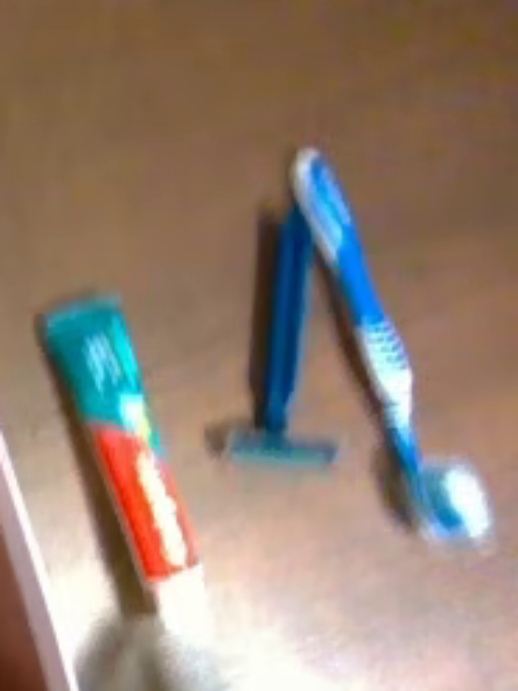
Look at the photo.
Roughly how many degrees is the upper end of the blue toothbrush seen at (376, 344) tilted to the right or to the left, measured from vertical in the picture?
20 degrees left.
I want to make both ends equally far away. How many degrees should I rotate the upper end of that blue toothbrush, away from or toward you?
Turn it 11 degrees away from me.
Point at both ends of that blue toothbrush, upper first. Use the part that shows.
(304, 150) and (451, 544)
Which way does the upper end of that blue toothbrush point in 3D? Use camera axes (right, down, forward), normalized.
[-0.33, -0.93, -0.16]
